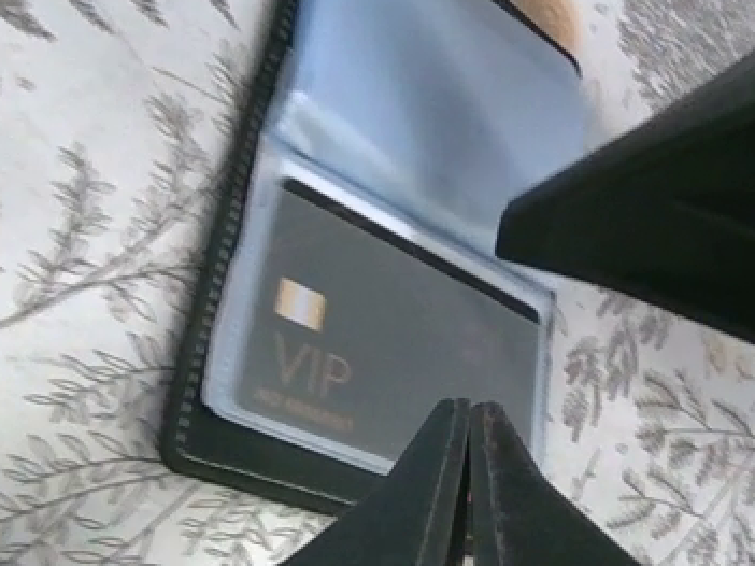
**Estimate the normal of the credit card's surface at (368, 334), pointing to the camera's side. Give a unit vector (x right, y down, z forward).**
(0.62, -0.19, -0.76)

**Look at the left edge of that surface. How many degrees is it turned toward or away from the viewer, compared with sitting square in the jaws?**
Toward by 45°

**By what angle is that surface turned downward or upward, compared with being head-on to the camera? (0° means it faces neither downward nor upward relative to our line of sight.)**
Up by 11°

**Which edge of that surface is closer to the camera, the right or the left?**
Left

